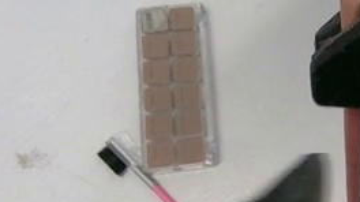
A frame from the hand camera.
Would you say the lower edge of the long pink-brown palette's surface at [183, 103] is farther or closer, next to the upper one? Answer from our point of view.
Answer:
closer
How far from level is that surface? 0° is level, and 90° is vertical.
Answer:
1 deg
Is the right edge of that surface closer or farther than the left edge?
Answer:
closer
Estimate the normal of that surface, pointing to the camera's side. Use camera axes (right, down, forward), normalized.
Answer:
[-0.18, -0.29, -0.94]
